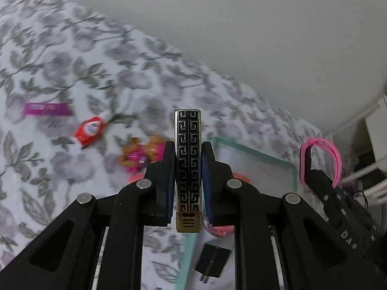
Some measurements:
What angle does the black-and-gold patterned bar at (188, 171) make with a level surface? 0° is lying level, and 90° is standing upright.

20 deg

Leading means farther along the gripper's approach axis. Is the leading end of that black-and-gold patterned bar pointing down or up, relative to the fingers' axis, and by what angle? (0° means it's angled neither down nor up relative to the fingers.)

Up by 62 deg

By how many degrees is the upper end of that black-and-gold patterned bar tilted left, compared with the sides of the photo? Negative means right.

1

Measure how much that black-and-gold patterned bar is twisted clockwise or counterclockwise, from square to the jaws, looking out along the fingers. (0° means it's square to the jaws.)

Counterclockwise by 1 deg

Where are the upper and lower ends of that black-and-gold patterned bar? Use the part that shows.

(187, 109) and (189, 233)

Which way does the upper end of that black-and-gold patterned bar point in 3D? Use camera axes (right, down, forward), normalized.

(-0.02, -1.00, -0.03)

